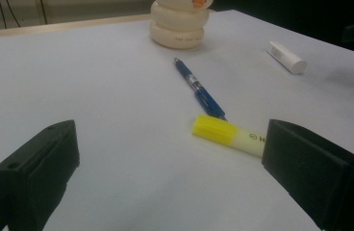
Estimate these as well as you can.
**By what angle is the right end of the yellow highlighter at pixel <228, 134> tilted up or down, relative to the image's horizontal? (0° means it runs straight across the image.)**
19 degrees down

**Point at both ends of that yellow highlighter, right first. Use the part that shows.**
<265, 146> and <195, 123>

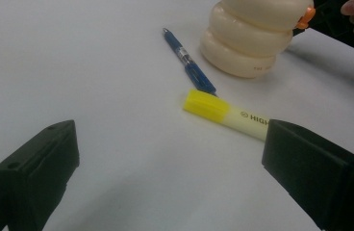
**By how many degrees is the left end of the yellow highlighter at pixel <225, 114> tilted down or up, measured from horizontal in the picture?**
22 degrees up

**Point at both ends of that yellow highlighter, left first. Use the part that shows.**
<186, 98> and <268, 131>

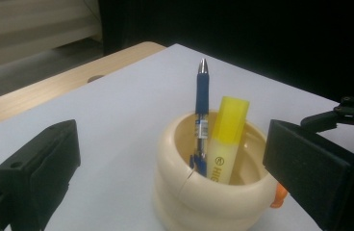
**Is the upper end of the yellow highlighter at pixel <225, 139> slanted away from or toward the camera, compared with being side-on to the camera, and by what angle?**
7 degrees toward

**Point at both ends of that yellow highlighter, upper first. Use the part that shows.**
<234, 97> and <215, 181>

